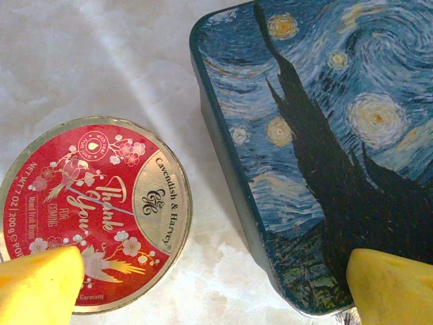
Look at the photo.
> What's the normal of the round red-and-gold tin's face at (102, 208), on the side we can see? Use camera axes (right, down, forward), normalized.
(0.03, -0.21, -0.98)
